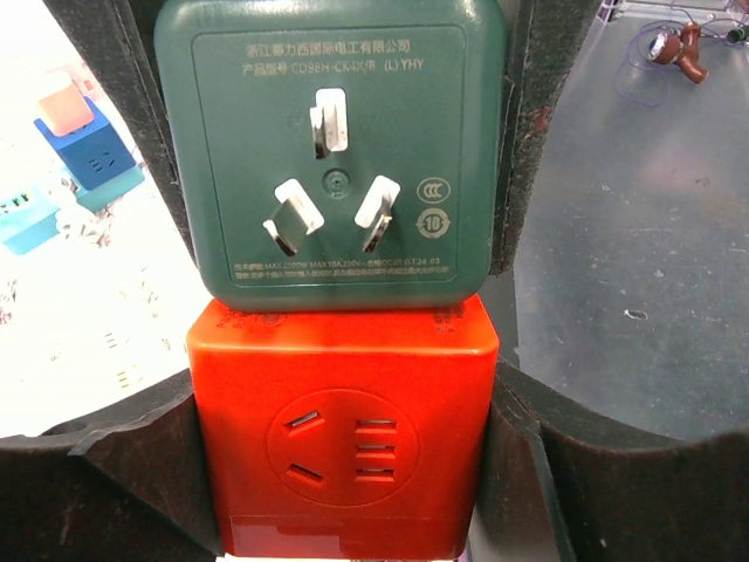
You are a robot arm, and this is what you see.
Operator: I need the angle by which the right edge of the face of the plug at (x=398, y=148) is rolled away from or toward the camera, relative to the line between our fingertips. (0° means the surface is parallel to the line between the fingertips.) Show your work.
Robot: Normal (right, down, forward): x=-0.01, y=0.39, z=-0.92
Line between the fingertips: x=1.00, y=0.00, z=-0.01
Result: 0 degrees
